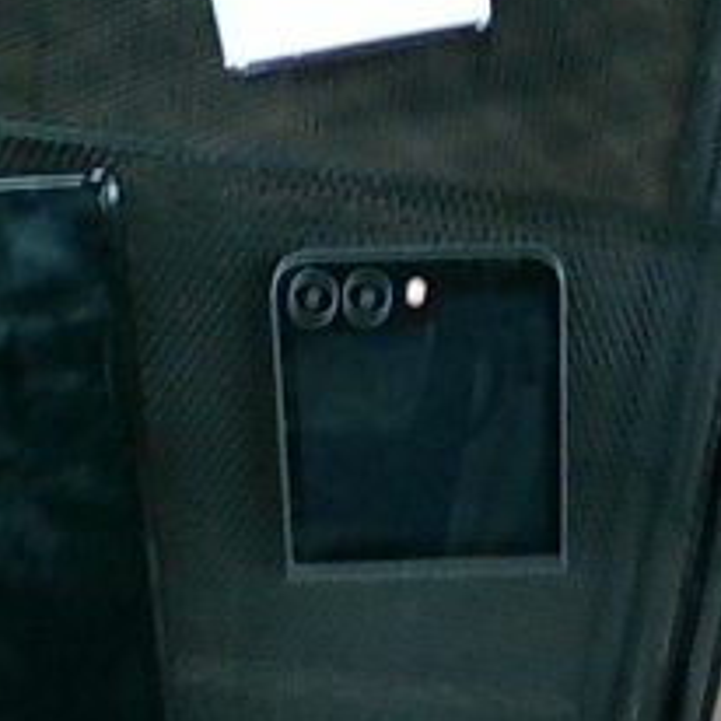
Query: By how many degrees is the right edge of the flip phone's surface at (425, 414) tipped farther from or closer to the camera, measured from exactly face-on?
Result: 0 degrees
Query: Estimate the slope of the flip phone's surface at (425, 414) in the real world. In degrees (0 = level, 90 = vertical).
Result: 2 degrees
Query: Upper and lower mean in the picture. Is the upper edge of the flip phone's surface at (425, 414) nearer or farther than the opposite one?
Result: Nearer
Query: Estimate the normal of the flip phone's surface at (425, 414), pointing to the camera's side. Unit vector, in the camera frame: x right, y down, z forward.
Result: x=-0.05, y=0.17, z=-0.98
